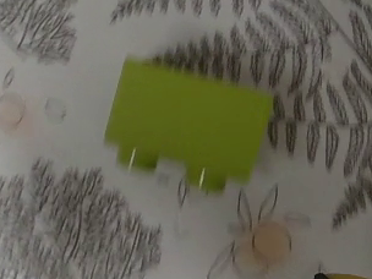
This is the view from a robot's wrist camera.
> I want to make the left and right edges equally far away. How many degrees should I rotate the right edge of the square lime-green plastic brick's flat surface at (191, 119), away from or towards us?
Turn it 1° towards us.
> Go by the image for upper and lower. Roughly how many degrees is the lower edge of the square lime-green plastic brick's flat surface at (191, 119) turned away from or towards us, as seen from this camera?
6° away.
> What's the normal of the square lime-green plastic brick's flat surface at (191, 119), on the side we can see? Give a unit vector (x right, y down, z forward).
x=0.01, y=0.14, z=-0.99
